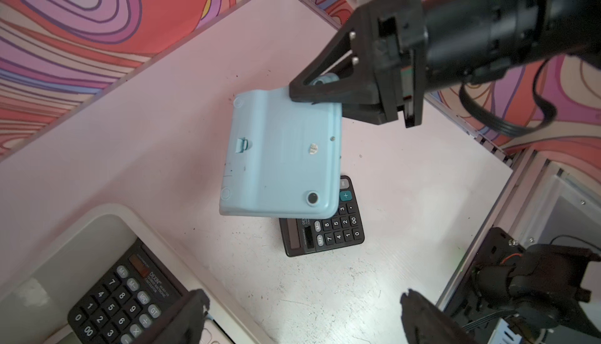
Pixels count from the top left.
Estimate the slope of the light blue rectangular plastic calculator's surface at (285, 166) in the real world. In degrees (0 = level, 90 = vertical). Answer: 22 degrees
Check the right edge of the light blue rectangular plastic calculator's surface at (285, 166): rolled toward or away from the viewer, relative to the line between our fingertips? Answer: Toward
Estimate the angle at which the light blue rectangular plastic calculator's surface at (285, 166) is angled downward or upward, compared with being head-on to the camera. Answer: 20 degrees up
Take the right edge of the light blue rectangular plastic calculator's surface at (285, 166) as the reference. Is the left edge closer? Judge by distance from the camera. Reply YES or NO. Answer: NO
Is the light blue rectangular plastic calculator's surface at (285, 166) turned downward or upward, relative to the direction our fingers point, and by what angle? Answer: 41 degrees up
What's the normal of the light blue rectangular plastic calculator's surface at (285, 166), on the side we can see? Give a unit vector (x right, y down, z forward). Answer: [-0.31, -0.29, -0.90]
